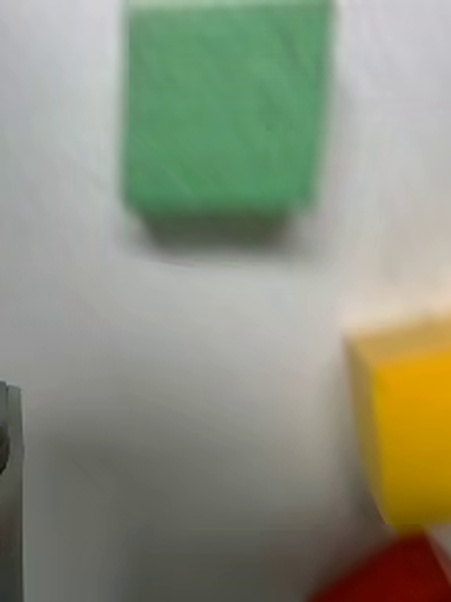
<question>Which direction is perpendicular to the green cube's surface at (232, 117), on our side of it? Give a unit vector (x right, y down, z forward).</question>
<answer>[0.05, 0.18, -0.98]</answer>
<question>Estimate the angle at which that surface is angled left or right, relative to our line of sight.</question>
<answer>3° right</answer>
